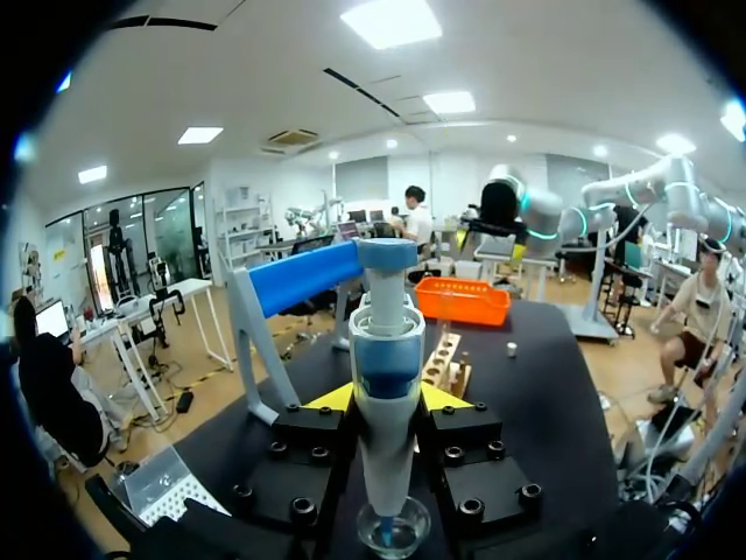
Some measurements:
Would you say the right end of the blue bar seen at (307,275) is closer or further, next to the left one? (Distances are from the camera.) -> further
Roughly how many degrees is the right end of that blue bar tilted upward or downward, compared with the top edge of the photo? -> up by 22 deg
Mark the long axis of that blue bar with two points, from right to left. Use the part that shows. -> (359,255) and (257,296)
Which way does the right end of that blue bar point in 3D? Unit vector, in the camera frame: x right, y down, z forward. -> x=0.46, y=-0.27, z=0.85
